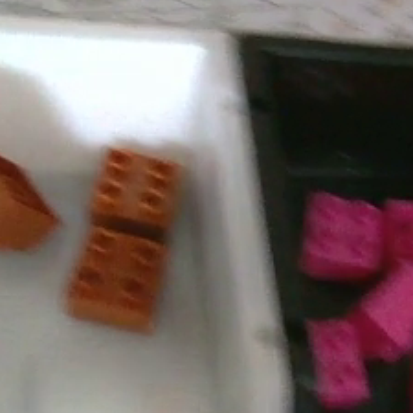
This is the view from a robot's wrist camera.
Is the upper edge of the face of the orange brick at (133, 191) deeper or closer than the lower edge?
Deeper.
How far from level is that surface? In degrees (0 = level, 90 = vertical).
4 degrees.
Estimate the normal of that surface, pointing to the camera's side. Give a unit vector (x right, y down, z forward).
(0.10, -0.48, -0.87)
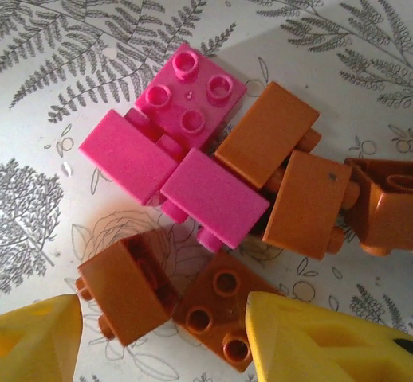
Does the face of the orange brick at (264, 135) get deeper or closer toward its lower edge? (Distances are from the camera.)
Closer.
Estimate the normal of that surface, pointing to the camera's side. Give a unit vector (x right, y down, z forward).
(0.01, -0.07, -1.00)
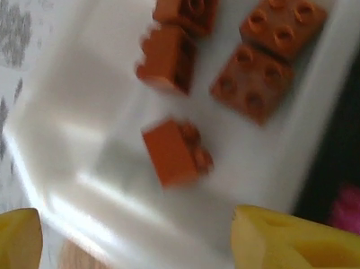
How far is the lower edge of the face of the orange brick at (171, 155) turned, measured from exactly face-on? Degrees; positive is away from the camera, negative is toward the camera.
-4
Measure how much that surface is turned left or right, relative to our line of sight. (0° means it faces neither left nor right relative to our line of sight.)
19 degrees left.
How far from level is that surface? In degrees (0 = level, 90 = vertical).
3 degrees.
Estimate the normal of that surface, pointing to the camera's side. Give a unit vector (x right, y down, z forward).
(-0.30, -0.11, -0.95)
